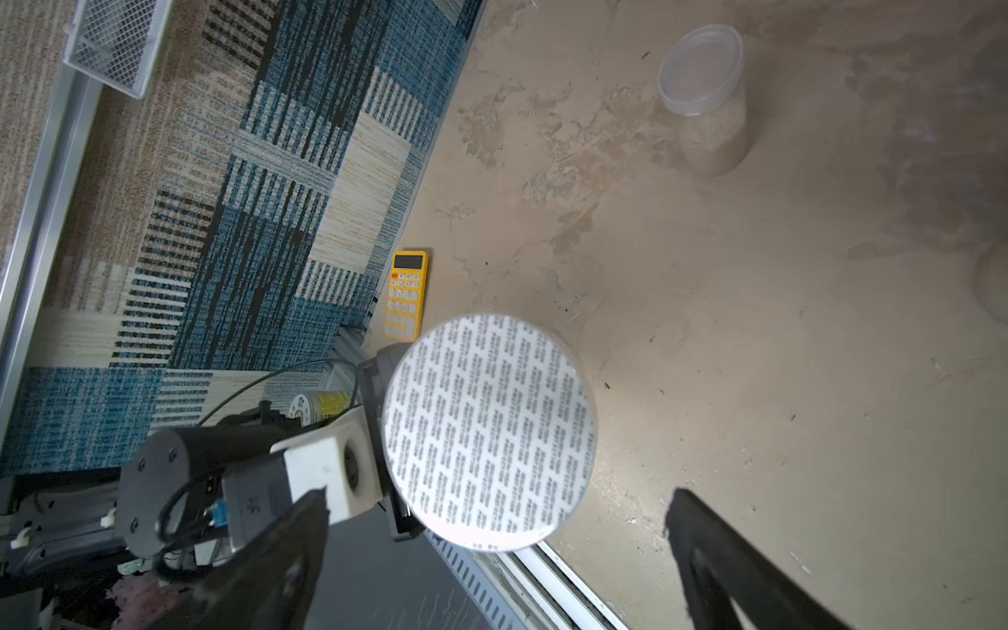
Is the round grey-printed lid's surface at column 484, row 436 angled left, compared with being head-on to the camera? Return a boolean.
true
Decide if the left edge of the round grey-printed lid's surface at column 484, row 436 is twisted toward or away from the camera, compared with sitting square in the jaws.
away
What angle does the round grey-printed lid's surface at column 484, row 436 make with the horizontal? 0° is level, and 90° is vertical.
24°
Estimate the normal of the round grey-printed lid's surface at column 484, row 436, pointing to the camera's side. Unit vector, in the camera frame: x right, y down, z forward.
(-0.20, -0.12, -0.97)
